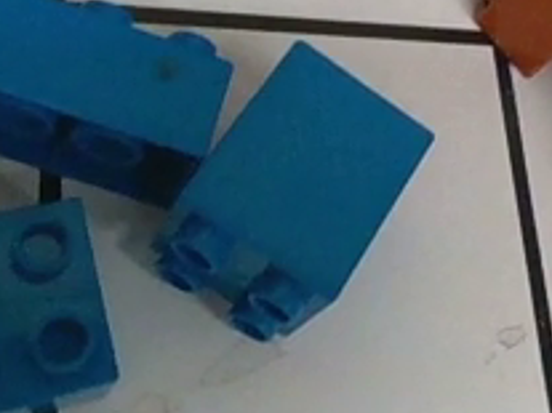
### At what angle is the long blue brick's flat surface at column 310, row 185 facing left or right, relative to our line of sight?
18° right

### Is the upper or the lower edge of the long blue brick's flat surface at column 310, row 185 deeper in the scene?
The upper edge

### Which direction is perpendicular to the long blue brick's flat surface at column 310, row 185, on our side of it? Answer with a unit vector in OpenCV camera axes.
[0.26, -0.30, -0.92]

